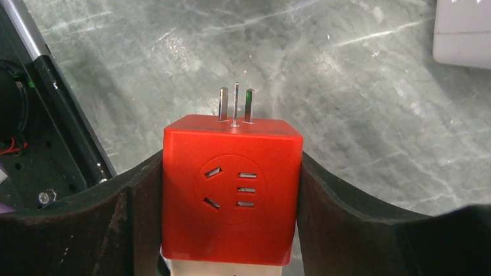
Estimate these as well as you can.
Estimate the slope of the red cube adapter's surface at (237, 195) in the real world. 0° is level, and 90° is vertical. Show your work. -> Normal (right, down, forward): (-0.05, 0.19, -0.98)
Up: (-0.24, 0.16, -0.96)
Result: 12°
